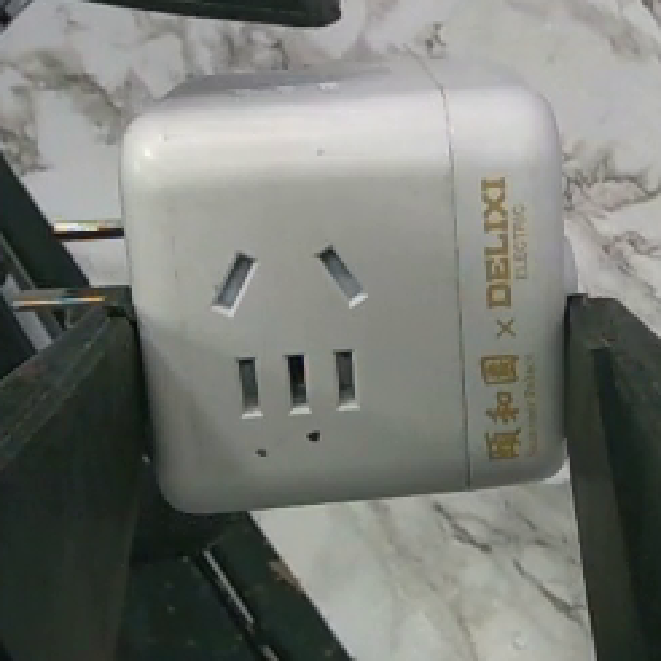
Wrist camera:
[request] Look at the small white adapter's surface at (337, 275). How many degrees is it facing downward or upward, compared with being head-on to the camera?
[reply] down by 16°
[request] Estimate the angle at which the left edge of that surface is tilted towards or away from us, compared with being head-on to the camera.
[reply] away by 1°
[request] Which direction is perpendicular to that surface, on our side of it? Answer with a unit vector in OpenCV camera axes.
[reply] x=-0.02, y=0.33, z=-0.94
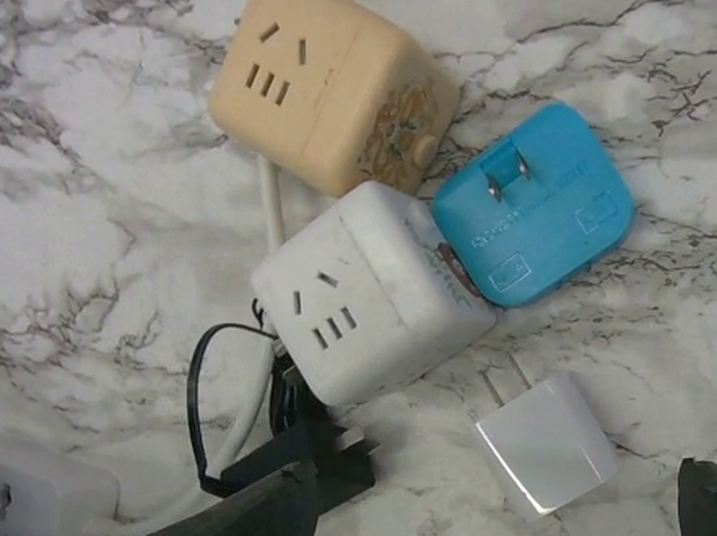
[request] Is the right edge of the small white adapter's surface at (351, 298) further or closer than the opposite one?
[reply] closer
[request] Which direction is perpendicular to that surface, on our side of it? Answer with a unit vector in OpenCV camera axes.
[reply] x=-0.48, y=-0.06, z=-0.87
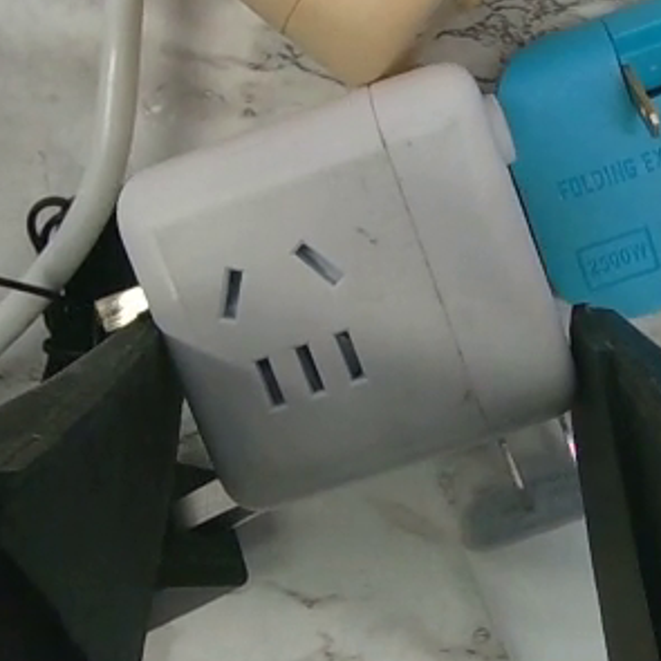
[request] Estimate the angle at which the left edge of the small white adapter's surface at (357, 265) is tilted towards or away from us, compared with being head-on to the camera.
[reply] away by 3°
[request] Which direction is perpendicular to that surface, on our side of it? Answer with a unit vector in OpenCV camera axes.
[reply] x=-0.09, y=0.22, z=-0.97
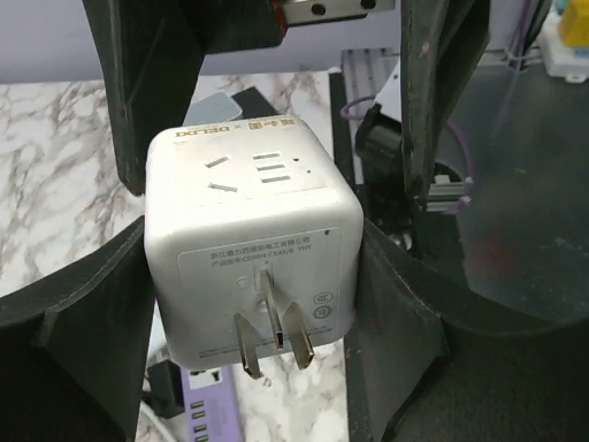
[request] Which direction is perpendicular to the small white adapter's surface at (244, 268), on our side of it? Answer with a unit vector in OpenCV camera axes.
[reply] x=0.20, y=0.54, z=-0.82
